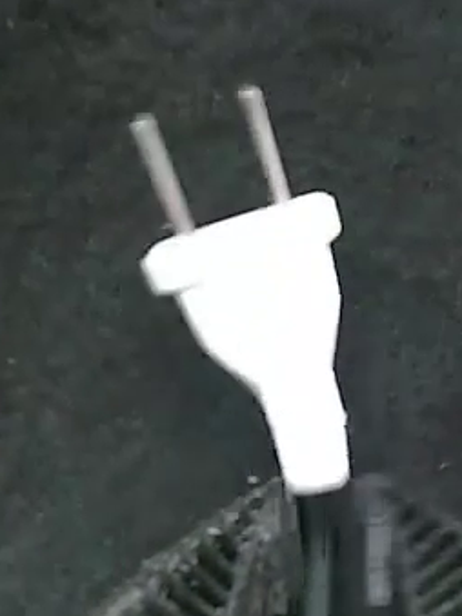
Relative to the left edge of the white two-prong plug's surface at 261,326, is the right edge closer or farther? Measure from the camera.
Closer
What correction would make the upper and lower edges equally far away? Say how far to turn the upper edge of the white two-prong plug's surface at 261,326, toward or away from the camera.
Turn it toward the camera by 2 degrees
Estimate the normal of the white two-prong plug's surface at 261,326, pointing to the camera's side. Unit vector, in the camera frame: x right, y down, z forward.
x=-0.20, y=-0.05, z=-0.98
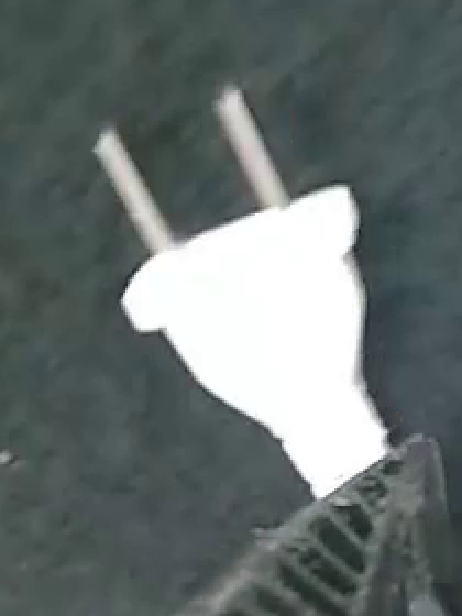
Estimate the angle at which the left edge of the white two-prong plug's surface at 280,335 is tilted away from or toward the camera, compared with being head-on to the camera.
Away from the camera by 5 degrees
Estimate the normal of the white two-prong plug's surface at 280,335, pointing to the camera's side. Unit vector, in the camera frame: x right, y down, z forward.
x=-0.13, y=0.32, z=-0.94
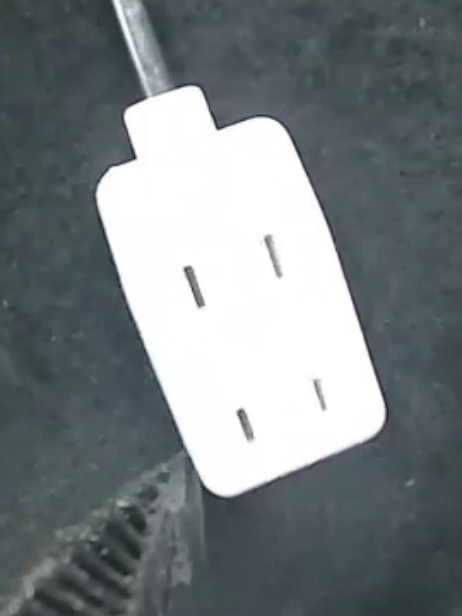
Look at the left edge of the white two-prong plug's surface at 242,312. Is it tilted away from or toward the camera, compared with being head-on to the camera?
Toward the camera
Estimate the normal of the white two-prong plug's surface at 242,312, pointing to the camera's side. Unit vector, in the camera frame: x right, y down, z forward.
x=0.14, y=0.06, z=-0.99
